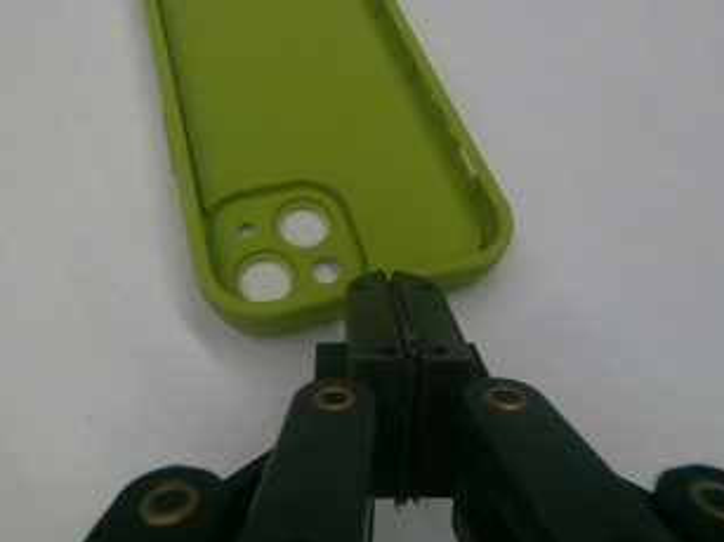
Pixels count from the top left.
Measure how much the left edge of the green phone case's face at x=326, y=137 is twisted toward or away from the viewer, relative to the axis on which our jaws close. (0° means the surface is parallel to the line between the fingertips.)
Toward the viewer by 4 degrees.
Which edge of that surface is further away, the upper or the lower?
The upper edge.
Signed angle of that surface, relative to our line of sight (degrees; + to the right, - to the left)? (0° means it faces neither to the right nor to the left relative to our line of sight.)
4
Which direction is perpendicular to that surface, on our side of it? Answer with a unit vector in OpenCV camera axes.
[0.11, -0.46, -0.88]
